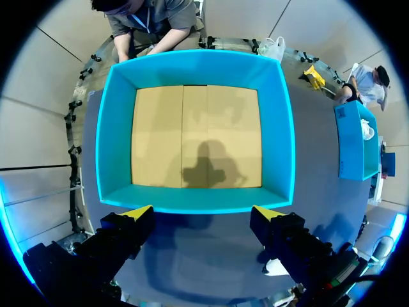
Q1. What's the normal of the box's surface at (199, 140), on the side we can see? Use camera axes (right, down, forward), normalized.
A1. [0.01, -0.02, -1.00]

